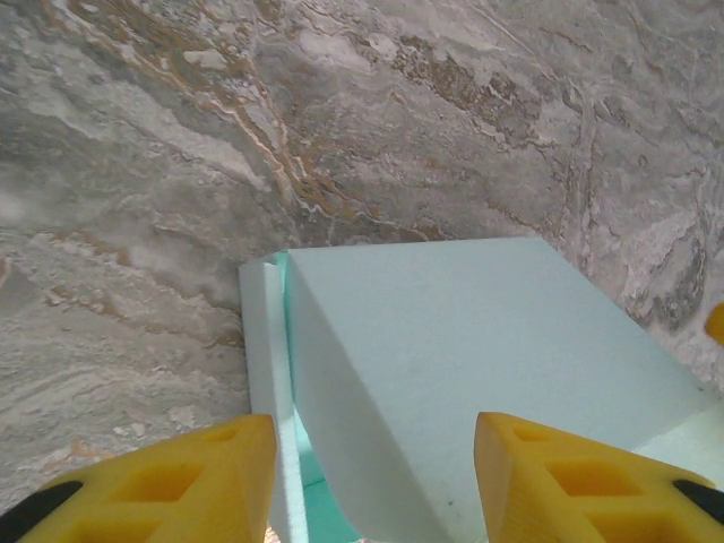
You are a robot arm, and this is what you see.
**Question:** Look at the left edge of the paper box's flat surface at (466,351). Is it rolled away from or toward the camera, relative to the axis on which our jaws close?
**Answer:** Toward

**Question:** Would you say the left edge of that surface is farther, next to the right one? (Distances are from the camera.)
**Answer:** Nope

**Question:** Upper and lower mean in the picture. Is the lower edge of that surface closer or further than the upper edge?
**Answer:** Closer

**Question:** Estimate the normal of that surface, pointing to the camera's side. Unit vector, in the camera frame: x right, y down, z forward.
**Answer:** (0.30, -0.73, -0.62)

